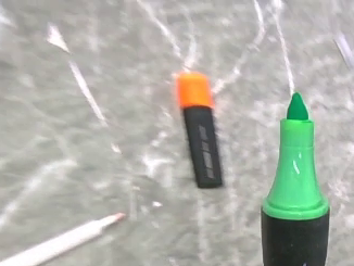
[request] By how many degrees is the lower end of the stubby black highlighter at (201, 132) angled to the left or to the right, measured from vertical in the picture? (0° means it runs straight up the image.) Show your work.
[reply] Ends: lower (211, 188); upper (190, 72)
Result: 10 degrees to the right.
